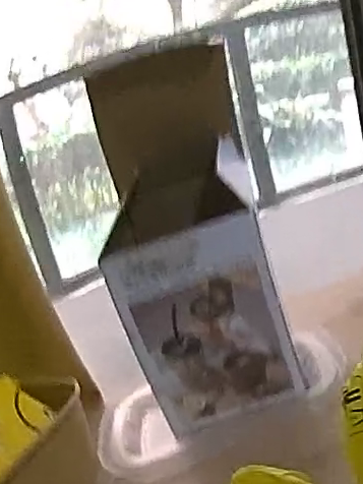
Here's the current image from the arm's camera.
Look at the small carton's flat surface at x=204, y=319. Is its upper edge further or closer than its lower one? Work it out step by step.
Normal (right, down, forward): (-0.03, 0.36, -0.93)
Result: closer
